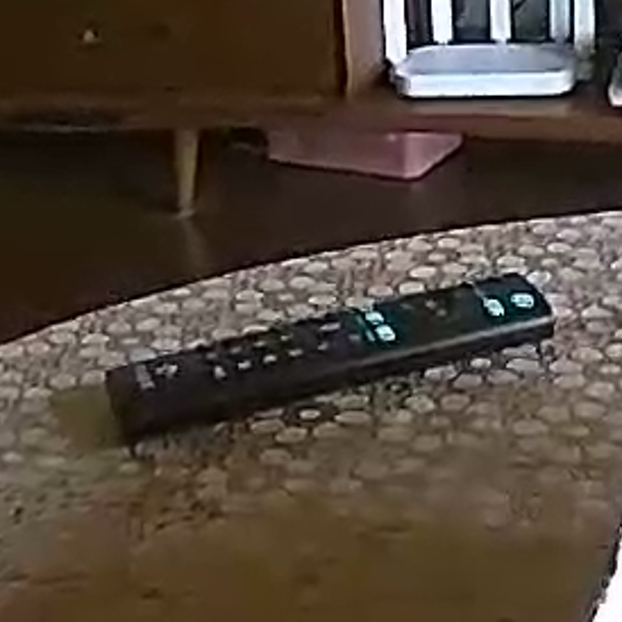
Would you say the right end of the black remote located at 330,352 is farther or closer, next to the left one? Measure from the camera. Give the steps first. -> Ends: right 553,296; left 109,410
Axis, left to right (right, down, forward): [0.95, -0.22, 0.21]
Result: farther
